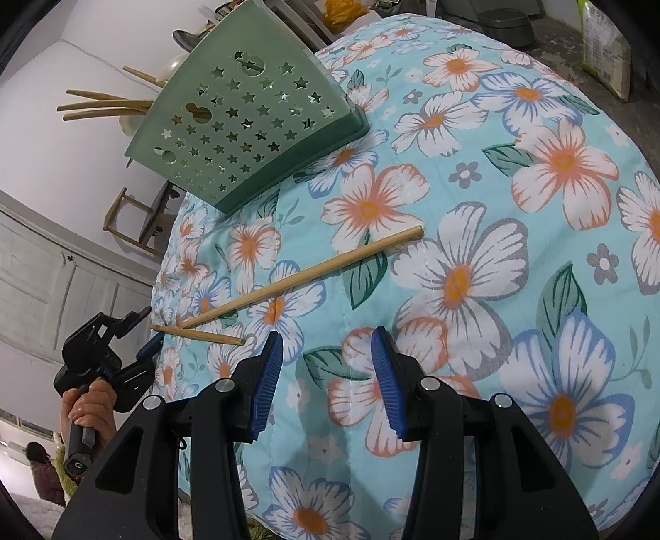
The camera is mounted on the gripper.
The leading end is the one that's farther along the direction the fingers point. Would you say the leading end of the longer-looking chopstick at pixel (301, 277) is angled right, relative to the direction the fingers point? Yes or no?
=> no
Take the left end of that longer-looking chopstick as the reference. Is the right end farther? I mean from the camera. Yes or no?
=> no
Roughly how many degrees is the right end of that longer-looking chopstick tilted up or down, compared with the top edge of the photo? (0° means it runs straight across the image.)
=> up by 22°
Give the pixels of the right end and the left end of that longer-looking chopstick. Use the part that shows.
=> (422, 228) and (181, 327)
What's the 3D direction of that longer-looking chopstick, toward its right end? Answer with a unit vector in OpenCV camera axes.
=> x=0.83, y=-0.33, z=-0.46
